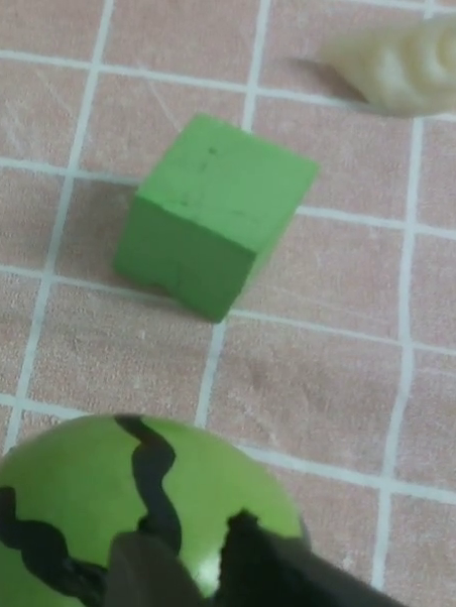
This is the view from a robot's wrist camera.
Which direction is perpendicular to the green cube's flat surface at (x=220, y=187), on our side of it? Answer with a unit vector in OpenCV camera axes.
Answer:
[0.27, -0.52, -0.81]
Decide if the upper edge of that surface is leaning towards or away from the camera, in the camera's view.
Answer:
away from the camera
